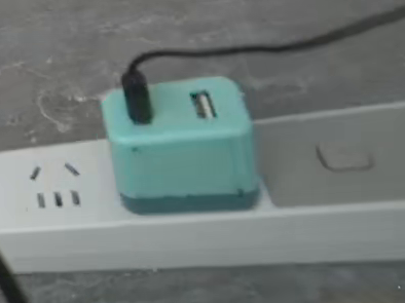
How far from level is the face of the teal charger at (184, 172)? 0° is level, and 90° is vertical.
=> 83 degrees
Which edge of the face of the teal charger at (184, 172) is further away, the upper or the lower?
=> lower
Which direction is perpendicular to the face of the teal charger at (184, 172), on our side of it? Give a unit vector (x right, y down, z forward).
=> [0.06, 0.68, -0.73]
